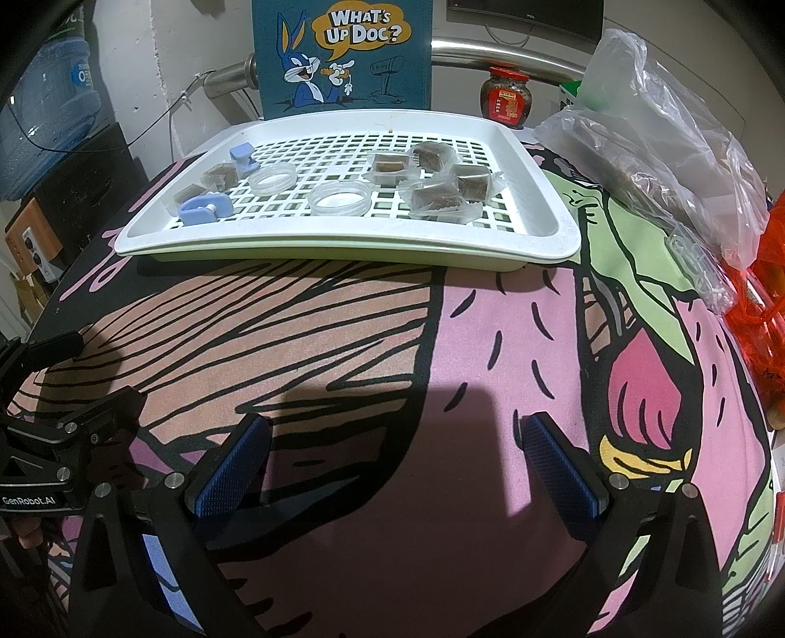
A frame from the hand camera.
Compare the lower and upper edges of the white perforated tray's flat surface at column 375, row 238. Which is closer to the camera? the lower edge
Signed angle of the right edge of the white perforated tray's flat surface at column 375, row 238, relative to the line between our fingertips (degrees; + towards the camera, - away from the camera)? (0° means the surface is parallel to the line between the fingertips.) 1
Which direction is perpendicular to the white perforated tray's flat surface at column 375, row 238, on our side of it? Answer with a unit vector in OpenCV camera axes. [-0.01, -0.69, -0.72]
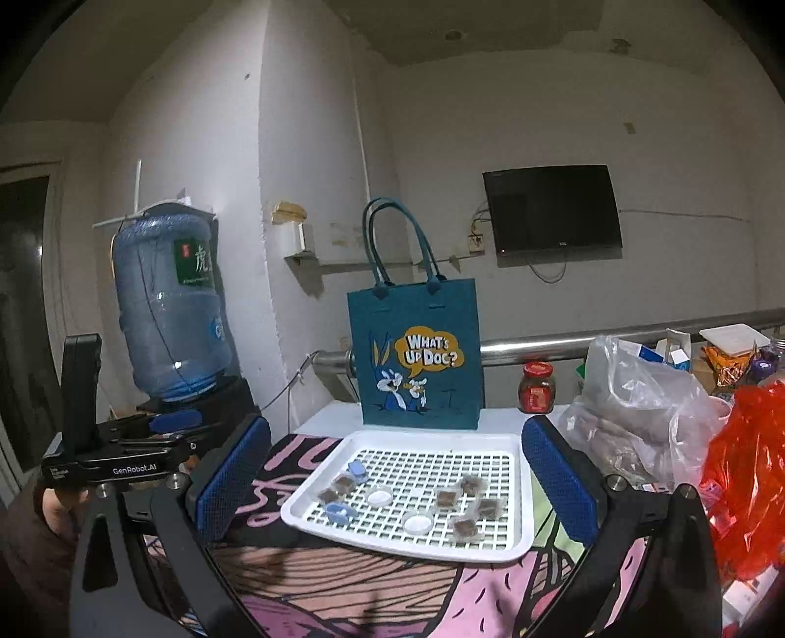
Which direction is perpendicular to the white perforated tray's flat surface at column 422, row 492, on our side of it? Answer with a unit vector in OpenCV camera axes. [-0.13, -0.98, -0.15]
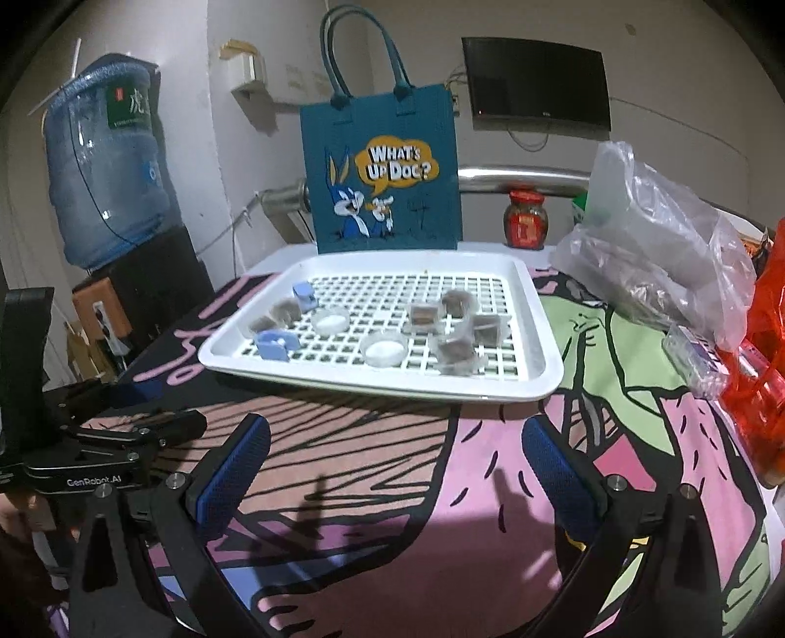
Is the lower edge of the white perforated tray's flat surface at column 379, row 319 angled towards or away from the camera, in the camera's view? towards the camera
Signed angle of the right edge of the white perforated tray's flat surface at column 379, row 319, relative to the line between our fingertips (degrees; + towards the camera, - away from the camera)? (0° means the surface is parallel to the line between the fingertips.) 6
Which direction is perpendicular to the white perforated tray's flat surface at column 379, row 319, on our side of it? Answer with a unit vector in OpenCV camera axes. [-0.10, -0.85, -0.51]
